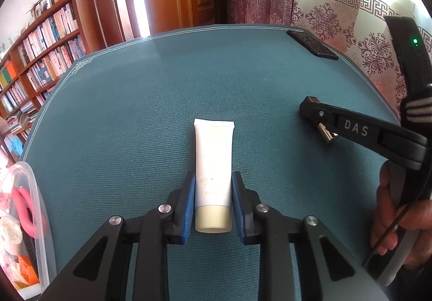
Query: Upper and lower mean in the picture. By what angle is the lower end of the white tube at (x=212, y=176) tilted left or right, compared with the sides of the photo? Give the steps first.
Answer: Ends: lower (x=212, y=232); upper (x=213, y=118)
Result: 0 degrees.
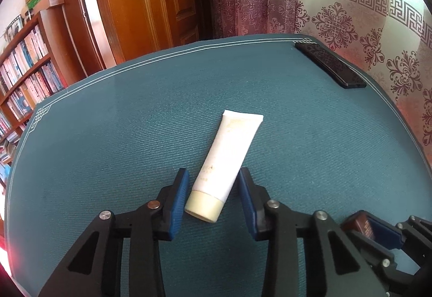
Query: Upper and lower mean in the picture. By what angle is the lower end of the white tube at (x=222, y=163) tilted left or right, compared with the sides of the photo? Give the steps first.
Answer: Ends: lower (x=197, y=217); upper (x=246, y=108)
Result: Left by 24 degrees.
